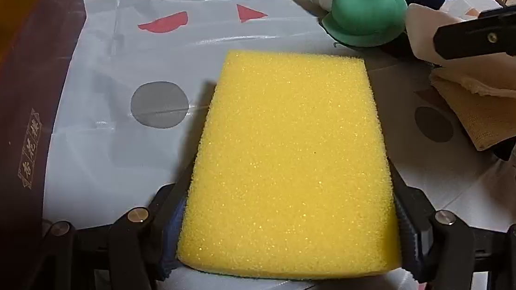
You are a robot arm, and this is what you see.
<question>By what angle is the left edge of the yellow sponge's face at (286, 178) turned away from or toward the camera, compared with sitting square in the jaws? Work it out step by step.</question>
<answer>Normal (right, down, forward): x=-0.01, y=-0.52, z=-0.86
Line between the fingertips: x=1.00, y=0.02, z=-0.10
Result: toward the camera by 4 degrees</answer>
